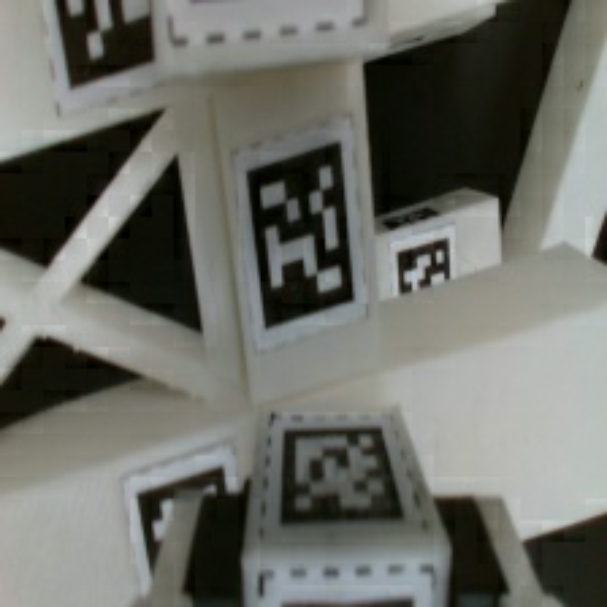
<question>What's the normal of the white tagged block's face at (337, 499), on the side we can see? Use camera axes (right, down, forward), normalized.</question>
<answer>(-0.02, -0.96, -0.29)</answer>
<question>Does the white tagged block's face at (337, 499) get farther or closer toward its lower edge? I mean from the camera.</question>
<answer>closer</answer>
